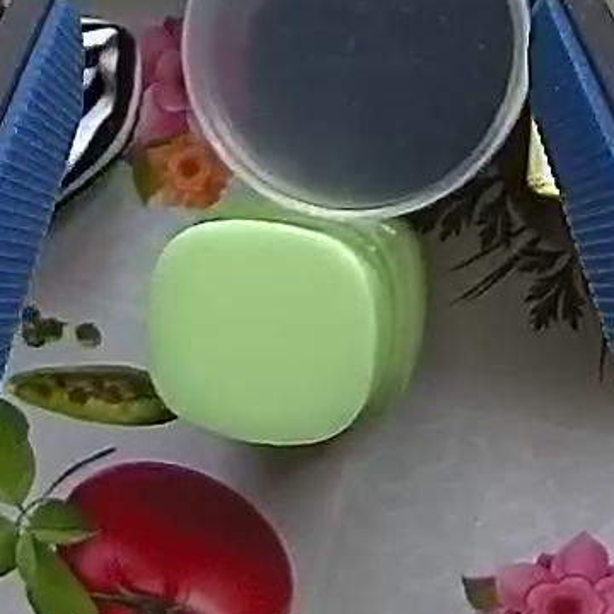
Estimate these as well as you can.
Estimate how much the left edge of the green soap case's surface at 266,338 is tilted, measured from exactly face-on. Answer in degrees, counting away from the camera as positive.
18

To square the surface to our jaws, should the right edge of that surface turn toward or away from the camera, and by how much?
turn it away from the camera by 16 degrees

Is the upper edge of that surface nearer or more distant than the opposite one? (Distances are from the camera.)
nearer

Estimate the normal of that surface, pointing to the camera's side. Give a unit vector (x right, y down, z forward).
[-0.26, 0.17, -0.95]

